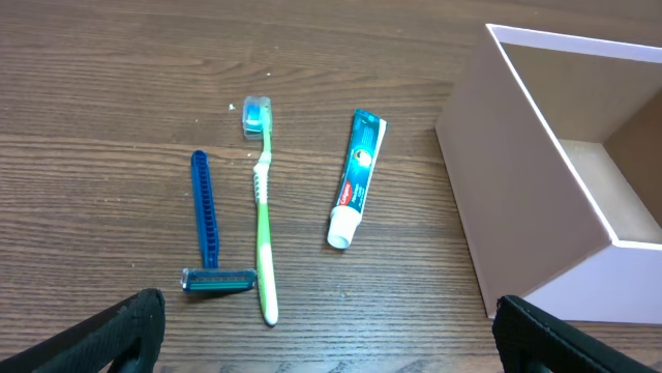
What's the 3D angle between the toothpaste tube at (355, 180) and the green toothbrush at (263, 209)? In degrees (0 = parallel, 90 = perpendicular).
23 degrees
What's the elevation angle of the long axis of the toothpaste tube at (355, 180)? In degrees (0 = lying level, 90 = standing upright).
3 degrees
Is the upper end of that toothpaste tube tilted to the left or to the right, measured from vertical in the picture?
Right
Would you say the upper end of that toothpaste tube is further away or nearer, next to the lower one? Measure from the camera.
Further away
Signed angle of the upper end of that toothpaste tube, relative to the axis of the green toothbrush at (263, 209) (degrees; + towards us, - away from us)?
-8
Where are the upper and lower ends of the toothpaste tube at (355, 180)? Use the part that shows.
(372, 112) and (338, 248)
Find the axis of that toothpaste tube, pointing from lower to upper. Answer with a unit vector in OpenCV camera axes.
(0.23, -0.72, 0.66)
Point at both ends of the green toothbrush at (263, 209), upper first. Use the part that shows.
(259, 96) and (267, 326)
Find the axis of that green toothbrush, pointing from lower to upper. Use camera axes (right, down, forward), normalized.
(-0.15, -0.80, 0.58)
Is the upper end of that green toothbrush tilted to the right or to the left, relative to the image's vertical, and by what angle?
2 degrees left
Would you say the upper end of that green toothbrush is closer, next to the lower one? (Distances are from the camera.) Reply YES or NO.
NO
